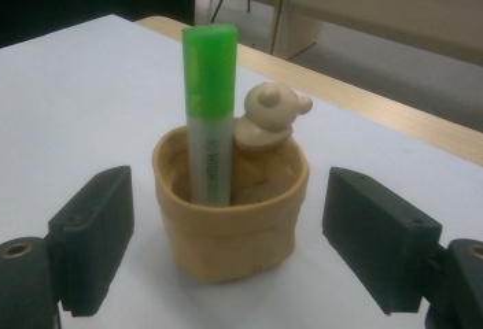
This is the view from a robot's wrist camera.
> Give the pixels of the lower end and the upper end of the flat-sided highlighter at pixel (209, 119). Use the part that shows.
(209, 206) and (208, 25)
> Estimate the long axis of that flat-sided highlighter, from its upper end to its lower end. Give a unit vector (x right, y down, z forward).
[-0.06, 0.79, 0.62]
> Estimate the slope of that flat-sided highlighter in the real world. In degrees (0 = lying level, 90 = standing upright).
82 degrees
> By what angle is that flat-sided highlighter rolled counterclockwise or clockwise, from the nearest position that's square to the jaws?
2 degrees counterclockwise
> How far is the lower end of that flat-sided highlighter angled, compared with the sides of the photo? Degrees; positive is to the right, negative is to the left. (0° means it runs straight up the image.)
0
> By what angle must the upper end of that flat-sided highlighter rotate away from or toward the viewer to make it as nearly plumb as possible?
turn it 8 degrees toward the viewer
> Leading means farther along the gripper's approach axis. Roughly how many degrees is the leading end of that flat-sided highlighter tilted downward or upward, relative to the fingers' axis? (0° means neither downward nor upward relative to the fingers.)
69 degrees downward
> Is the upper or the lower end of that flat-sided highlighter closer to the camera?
the upper end
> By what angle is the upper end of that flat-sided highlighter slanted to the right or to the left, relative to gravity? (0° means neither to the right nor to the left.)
3 degrees to the left
